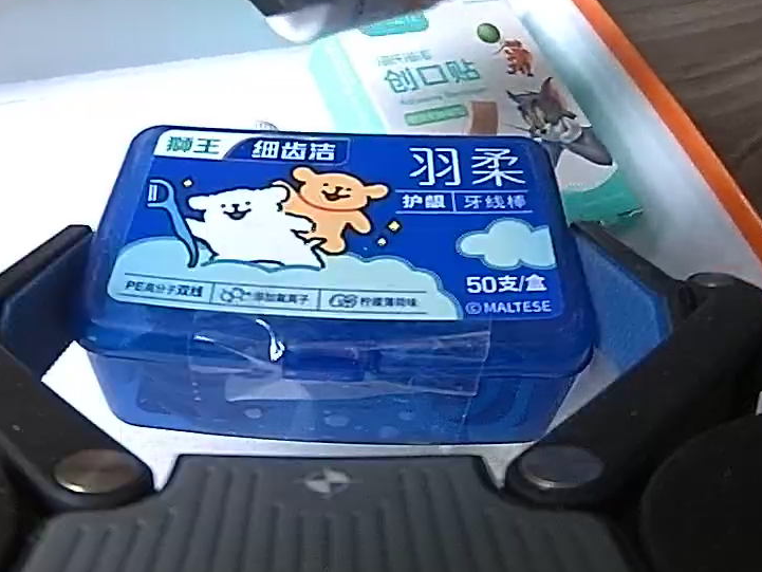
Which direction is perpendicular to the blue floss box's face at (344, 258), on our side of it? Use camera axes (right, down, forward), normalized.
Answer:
[0.04, -0.62, -0.78]
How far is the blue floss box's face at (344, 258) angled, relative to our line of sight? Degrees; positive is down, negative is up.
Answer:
-40
